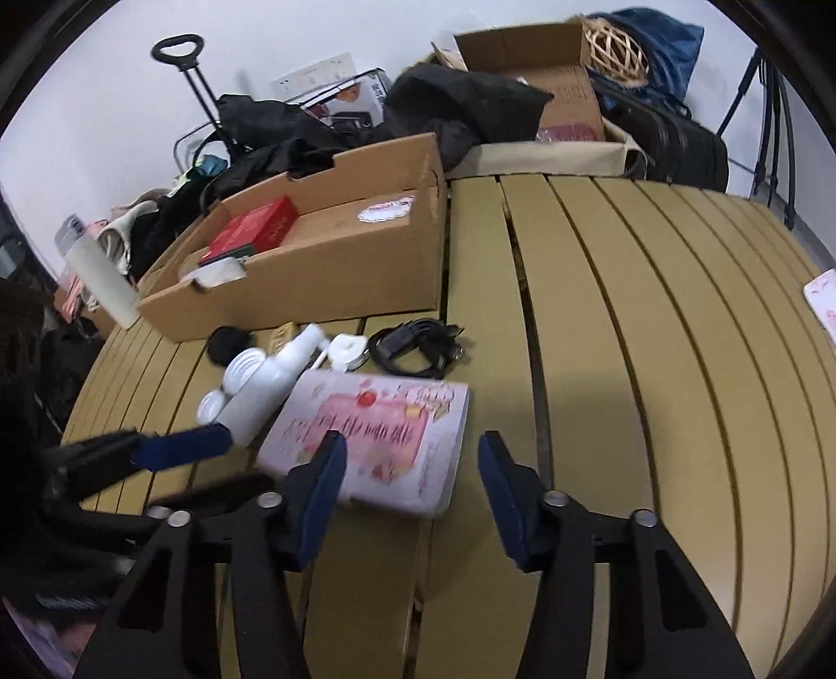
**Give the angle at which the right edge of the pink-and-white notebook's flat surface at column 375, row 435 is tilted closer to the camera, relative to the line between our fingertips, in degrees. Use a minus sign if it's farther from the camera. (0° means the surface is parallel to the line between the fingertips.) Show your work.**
Normal (right, down, forward): [-0.19, -0.70, -0.69]
Line between the fingertips: [1.00, 0.00, 0.02]
Result: 12

